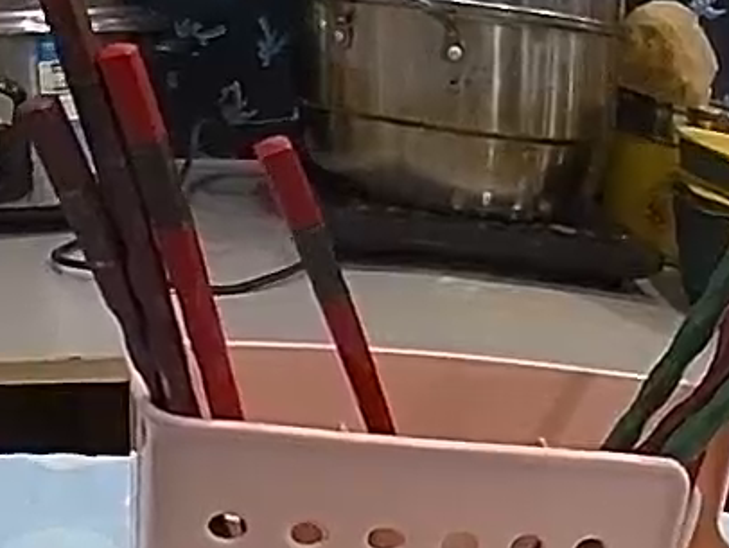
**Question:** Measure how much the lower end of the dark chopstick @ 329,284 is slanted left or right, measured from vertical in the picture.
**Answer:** 21 deg right

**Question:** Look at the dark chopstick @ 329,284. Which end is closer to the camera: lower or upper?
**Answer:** upper

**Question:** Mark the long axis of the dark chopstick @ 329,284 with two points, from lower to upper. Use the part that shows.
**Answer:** 383,435 and 269,137

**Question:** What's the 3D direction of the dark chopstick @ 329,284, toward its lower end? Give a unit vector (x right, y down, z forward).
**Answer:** [0.25, 0.79, 0.56]

